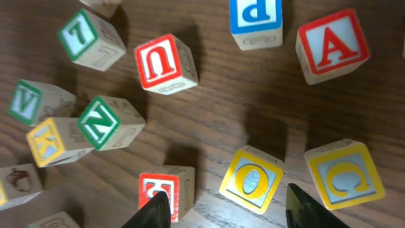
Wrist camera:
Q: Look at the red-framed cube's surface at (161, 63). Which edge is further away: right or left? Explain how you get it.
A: Normal (right, down, forward): (-0.35, -0.05, -0.94)
Result: the left edge
